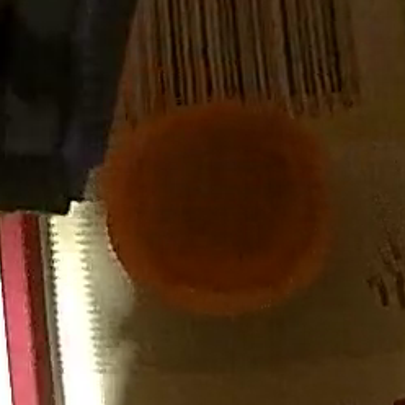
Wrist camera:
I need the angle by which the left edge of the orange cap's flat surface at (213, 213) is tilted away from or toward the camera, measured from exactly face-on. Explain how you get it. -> Normal (right, down, forward): x=0.01, y=0.12, z=-0.99
Result: toward the camera by 1 deg
